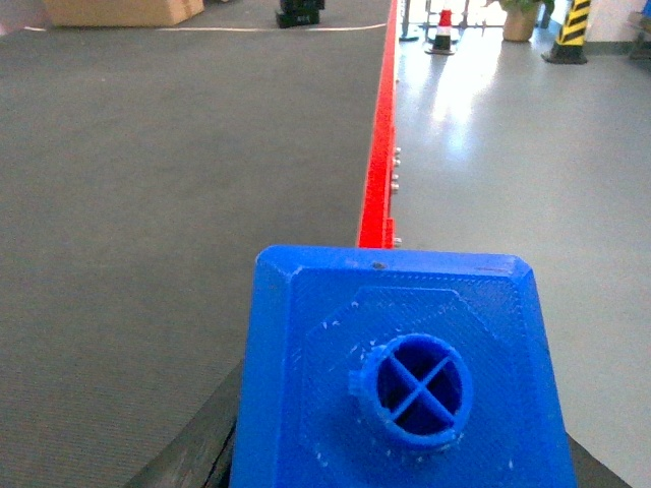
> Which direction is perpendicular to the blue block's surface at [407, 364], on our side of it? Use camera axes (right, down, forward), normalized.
x=0.06, y=-0.28, z=-0.96
